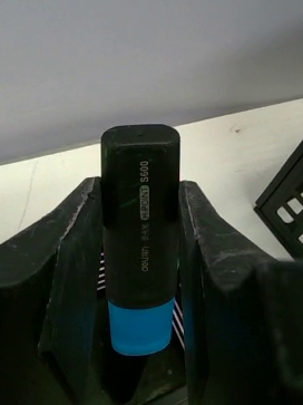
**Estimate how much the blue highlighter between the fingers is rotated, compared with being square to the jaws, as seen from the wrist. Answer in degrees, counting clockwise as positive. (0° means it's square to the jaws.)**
0

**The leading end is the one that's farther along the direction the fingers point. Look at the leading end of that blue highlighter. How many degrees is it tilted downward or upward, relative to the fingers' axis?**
Upward by 60°.

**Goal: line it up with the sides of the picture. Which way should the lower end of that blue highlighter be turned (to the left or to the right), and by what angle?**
Turn it to the left by 1°.

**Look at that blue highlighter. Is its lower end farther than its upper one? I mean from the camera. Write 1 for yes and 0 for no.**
1

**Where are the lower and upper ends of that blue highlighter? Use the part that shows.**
x=143, y=355 and x=139, y=125

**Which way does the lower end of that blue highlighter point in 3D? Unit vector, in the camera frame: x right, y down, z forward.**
x=0.01, y=0.88, z=0.48

